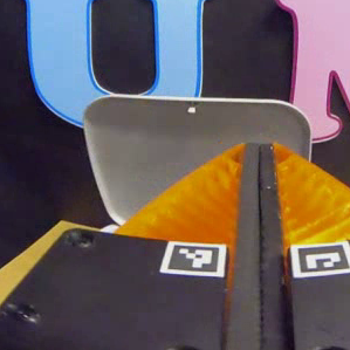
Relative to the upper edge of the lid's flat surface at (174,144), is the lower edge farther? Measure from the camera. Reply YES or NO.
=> YES
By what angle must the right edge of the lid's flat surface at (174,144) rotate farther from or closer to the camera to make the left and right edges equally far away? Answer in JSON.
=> {"turn": "farther", "degrees": 11}
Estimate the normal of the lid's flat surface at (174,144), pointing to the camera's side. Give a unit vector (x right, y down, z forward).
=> (-0.16, 0.54, -0.82)
